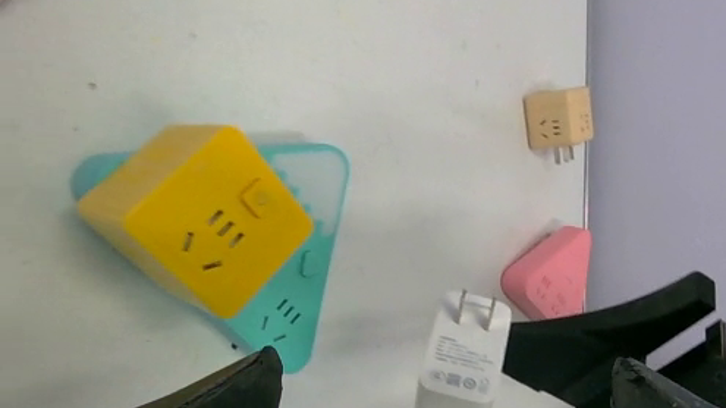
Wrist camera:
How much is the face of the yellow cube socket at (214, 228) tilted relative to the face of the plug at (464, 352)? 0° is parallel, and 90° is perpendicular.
60 degrees

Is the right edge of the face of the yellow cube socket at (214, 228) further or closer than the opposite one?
further

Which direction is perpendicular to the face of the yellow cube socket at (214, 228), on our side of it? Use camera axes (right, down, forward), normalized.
[0.60, 0.08, -0.80]

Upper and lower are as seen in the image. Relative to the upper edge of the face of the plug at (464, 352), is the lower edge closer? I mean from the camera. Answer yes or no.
yes

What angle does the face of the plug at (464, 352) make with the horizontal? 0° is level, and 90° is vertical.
58 degrees

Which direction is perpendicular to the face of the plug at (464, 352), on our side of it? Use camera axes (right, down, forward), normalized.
[0.03, -0.74, -0.67]

